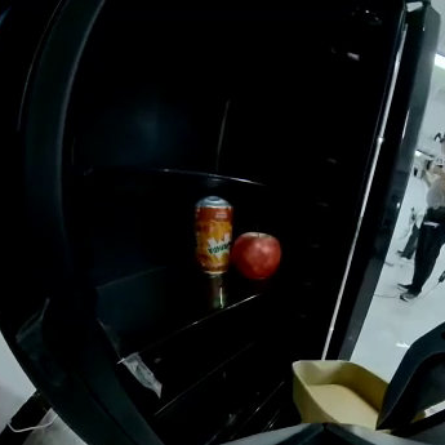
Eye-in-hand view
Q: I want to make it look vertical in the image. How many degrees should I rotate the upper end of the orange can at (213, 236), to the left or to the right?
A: Turn it 2 deg left.
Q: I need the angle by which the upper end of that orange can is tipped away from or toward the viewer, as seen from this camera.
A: 6 deg toward.
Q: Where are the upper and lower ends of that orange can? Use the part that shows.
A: (215, 196) and (213, 274)
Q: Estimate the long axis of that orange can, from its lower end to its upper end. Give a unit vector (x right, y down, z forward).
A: [0.06, -1.00, -0.04]
